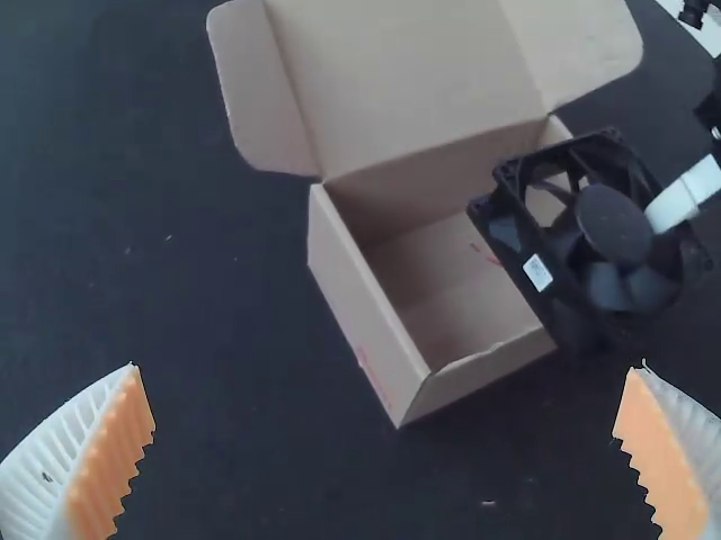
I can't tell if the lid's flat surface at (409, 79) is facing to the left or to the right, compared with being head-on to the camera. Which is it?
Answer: Right
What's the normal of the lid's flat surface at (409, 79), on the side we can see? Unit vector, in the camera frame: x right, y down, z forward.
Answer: [0.40, 0.01, -0.92]
